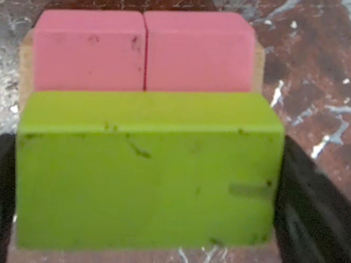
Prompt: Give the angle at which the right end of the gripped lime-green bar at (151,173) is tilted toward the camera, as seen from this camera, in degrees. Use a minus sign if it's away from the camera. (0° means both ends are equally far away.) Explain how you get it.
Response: Ends: right (291,171); left (12,175)
Axis, left to right (right, down, forward): [0.98, -0.02, 0.17]
Result: -7

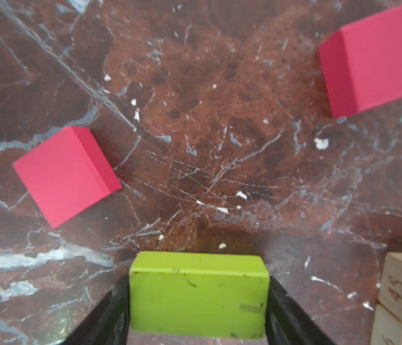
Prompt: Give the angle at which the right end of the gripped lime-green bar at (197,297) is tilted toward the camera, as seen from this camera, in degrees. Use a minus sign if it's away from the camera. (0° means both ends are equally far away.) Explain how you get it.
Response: Ends: right (271,304); left (125,290)
Axis, left to right (right, down, forward): [1.00, 0.07, 0.00]
Result: -2

